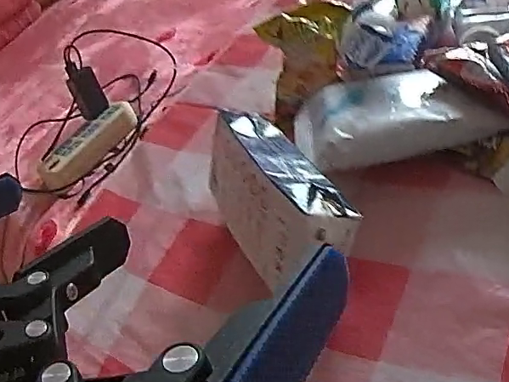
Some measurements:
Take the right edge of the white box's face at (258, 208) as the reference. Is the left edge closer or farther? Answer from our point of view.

Farther.

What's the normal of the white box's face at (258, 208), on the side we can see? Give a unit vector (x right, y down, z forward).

x=-0.92, y=0.03, z=-0.39

